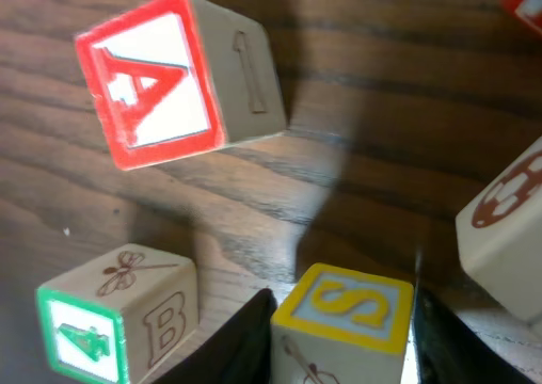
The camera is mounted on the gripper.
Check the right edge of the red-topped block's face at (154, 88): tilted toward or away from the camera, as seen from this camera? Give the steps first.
Normal (right, down, forward): (-0.46, 0.19, -0.87)
Result: toward
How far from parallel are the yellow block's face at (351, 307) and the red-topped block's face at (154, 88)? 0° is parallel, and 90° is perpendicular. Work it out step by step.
Normal (right, down, forward): (0.02, -0.94, -0.34)
Other normal: (-0.46, 0.19, -0.87)
Result: 84 degrees
